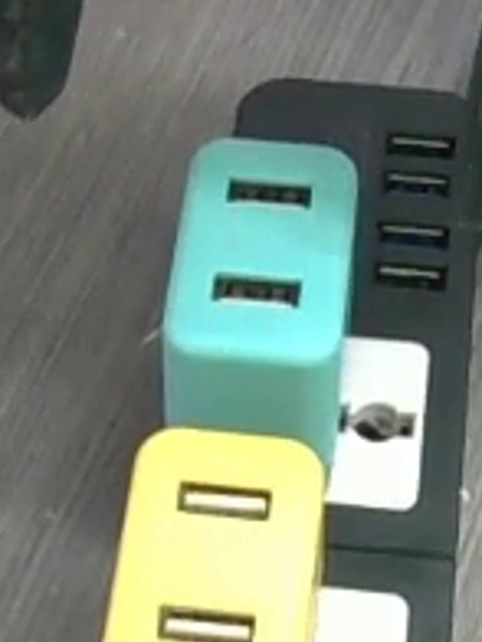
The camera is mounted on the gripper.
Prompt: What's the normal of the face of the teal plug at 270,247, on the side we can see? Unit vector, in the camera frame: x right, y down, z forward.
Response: x=0.00, y=-0.60, z=-0.80

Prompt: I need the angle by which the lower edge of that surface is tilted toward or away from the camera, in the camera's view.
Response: Toward by 40°

